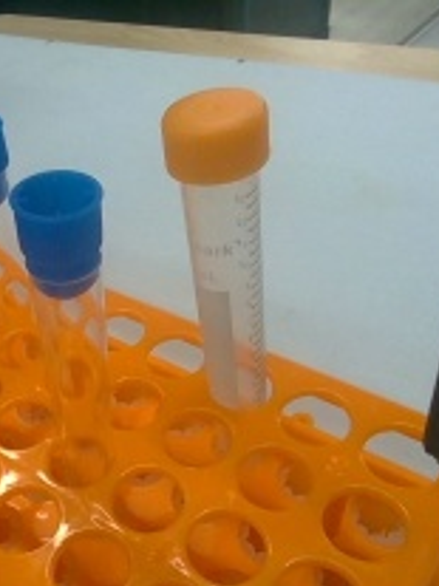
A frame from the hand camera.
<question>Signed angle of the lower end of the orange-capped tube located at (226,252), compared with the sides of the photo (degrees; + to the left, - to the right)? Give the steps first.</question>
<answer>Ends: lower (239,406); upper (211,89)
Result: -5</answer>
